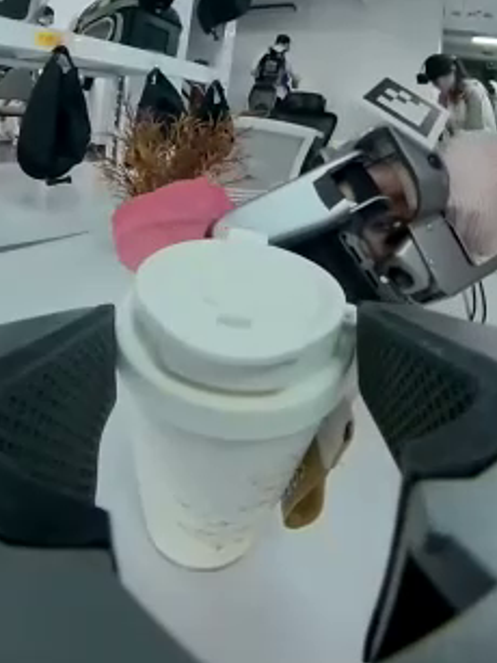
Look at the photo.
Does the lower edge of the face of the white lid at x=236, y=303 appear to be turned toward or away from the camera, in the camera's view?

toward

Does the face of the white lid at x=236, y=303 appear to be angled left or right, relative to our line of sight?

right

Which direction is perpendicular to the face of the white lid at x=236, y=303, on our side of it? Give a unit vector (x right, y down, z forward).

[0.14, -0.73, -0.67]

